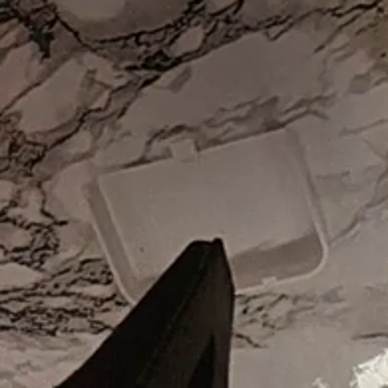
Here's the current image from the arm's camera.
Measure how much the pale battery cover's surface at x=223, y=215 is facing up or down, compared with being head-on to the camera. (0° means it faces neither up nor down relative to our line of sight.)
21° down
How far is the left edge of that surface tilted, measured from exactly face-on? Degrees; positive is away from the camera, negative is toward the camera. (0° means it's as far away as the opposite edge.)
10
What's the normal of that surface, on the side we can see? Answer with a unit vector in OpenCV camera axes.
x=-0.21, y=0.33, z=-0.92
